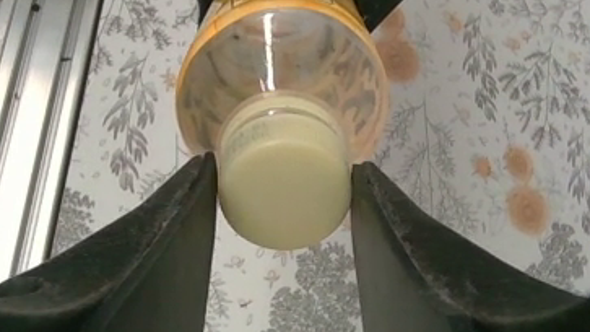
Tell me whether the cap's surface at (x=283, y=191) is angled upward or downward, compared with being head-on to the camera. downward
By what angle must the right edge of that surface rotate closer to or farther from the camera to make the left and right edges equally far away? turn it 1° farther from the camera
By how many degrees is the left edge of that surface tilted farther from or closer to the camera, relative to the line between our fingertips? 0°
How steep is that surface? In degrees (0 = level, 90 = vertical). 47°
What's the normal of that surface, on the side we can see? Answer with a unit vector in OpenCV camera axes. x=0.01, y=0.48, z=-0.88
